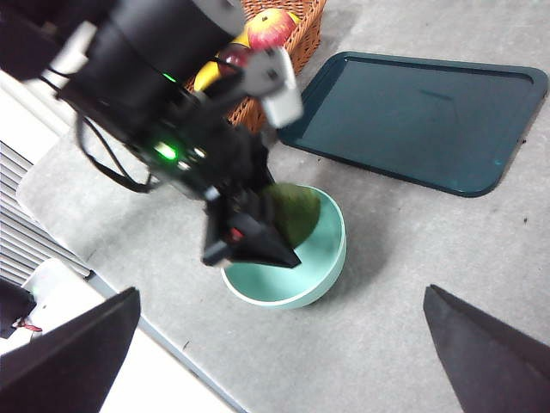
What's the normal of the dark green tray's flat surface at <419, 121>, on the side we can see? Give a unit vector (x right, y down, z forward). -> x=-0.41, y=-0.53, z=-0.74
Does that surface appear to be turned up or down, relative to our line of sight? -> Up.
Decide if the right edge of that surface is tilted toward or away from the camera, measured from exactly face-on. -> Toward.
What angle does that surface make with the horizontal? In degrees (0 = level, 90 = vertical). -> 1 deg.
